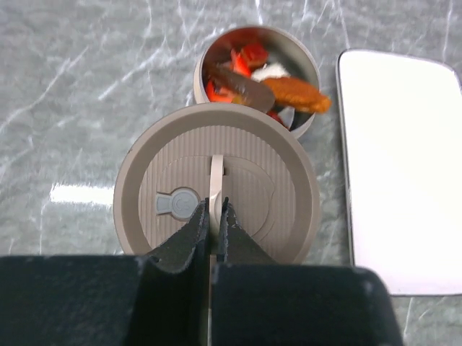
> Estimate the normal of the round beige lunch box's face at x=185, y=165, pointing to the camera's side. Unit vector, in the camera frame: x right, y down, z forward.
(-0.03, -0.12, -0.99)
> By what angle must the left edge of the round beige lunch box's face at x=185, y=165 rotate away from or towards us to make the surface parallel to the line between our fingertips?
turn it towards us by 2°
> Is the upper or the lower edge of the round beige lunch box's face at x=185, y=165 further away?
the upper edge
